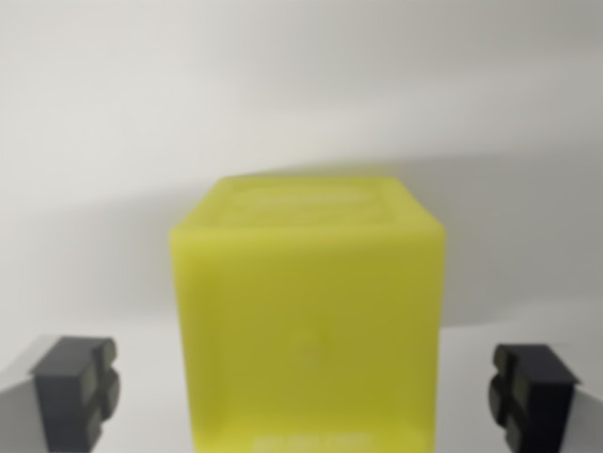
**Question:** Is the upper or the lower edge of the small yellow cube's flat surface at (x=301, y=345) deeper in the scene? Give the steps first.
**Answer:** Normal (right, down, forward): (-0.03, 0.28, -0.96)
Result: The lower edge

